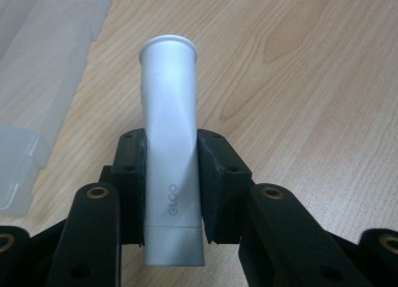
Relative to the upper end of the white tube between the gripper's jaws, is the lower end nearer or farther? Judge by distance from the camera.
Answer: nearer
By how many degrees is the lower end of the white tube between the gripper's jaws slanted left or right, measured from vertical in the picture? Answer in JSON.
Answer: {"direction": "right", "degrees": 1}
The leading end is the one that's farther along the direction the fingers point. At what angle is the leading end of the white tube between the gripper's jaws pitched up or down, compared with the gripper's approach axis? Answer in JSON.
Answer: {"direction": "up", "degrees": 55}
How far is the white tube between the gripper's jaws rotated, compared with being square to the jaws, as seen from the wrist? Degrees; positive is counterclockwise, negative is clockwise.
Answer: 0
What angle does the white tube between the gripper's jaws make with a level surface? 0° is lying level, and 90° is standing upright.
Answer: 10°
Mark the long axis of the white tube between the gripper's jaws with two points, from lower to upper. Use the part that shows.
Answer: (174, 265) and (168, 35)
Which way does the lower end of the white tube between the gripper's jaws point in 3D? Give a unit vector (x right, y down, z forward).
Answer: x=0.06, y=0.95, z=-0.29
